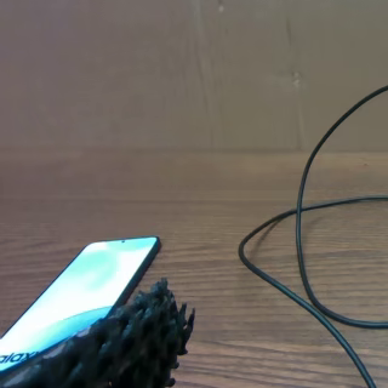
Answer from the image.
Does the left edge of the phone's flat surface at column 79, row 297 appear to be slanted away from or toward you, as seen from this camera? away from me
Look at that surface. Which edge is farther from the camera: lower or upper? the upper edge
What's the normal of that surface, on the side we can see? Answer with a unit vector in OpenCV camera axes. x=-0.25, y=-0.87, z=-0.44
